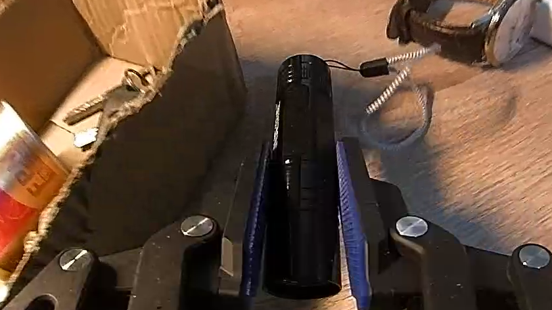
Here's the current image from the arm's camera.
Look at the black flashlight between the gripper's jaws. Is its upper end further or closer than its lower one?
Further.
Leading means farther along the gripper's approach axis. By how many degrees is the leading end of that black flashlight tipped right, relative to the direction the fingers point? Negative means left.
2
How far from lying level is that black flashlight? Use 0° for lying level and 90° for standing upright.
2 degrees.
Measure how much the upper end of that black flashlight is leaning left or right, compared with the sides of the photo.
Right by 2 degrees.
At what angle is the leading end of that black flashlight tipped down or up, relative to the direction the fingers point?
Up by 28 degrees.
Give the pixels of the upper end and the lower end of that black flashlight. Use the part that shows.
x=307, y=54 and x=300, y=298
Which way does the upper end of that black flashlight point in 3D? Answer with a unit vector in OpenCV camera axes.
x=0.07, y=-0.85, z=0.52
